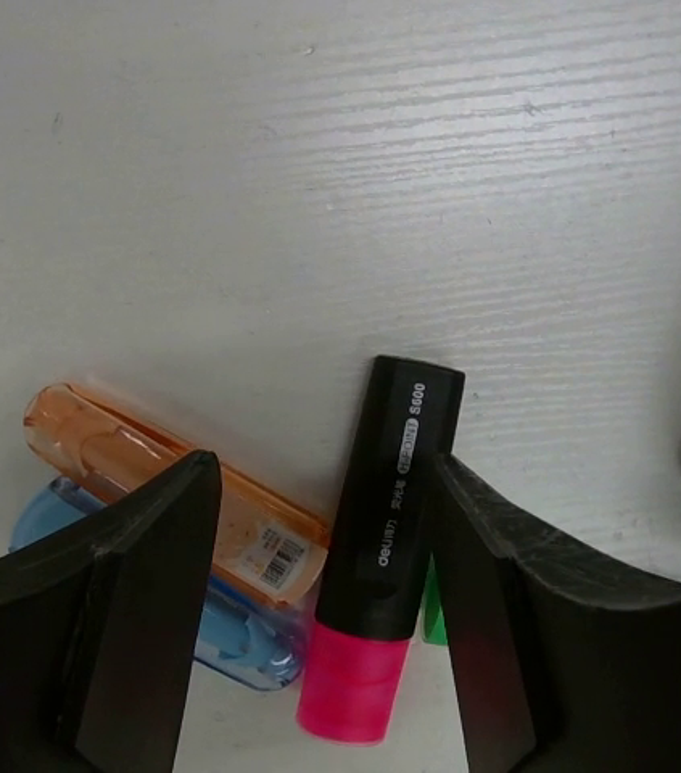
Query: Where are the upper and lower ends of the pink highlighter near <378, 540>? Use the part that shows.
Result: <414, 360> and <337, 742>
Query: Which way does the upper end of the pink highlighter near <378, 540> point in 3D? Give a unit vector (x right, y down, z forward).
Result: (0.18, -0.98, -0.10)
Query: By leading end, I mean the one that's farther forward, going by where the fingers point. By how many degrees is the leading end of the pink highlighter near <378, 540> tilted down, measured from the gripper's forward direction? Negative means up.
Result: -46
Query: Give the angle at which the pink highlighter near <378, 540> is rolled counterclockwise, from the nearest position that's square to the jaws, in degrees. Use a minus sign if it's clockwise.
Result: -15
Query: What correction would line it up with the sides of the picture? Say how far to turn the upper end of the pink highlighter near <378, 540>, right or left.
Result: turn it 11° left
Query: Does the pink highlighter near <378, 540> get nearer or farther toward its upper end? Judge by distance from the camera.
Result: nearer
